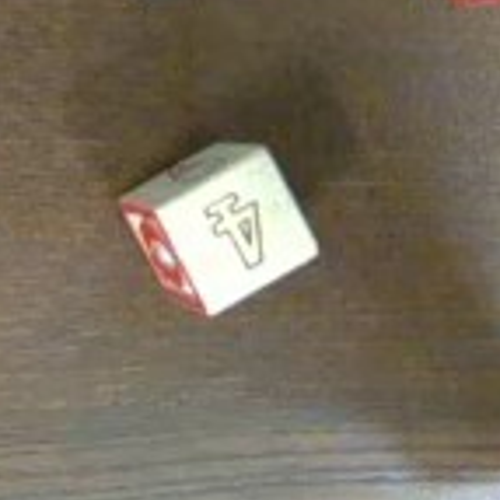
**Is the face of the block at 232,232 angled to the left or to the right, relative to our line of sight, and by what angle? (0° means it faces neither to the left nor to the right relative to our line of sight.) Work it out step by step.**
Normal (right, down, forward): [0.40, 0.13, -0.91]
Result: right by 23 degrees

